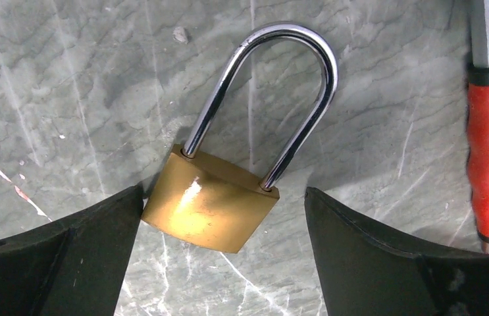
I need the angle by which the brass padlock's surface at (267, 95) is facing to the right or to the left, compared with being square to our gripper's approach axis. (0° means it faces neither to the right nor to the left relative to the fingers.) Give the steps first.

Normal (right, down, forward): x=0.04, y=0.54, z=-0.84
Fingers: x=-0.02, y=-0.77, z=0.64
Result: 1° to the right

